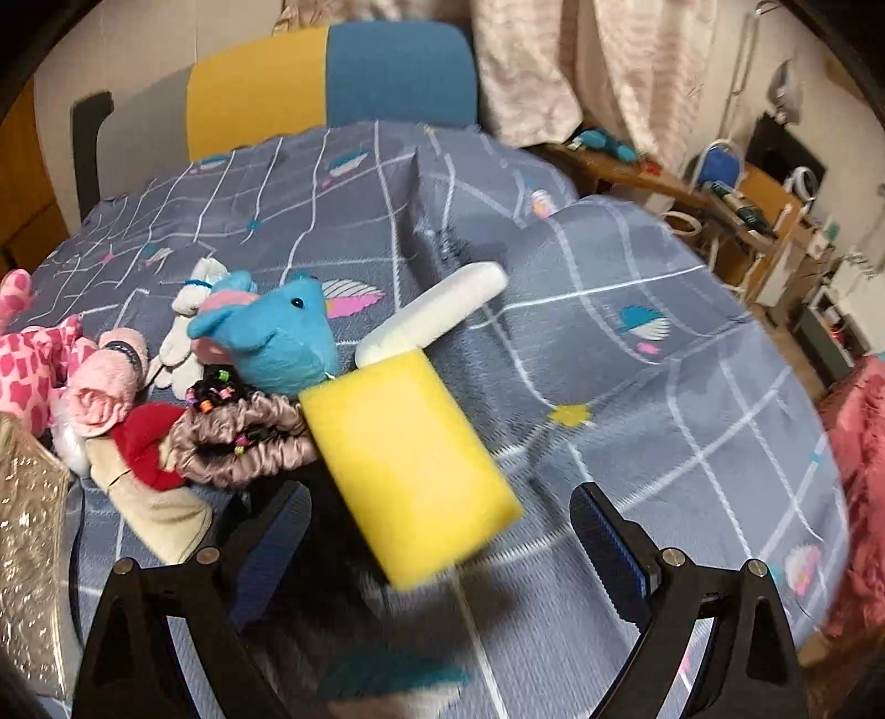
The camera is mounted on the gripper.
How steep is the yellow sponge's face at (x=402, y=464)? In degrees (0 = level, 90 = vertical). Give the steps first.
Normal (right, down, forward): x=0.19, y=-0.54, z=-0.82
Up: x=0.08, y=-0.66, z=-0.75
Result: 10°
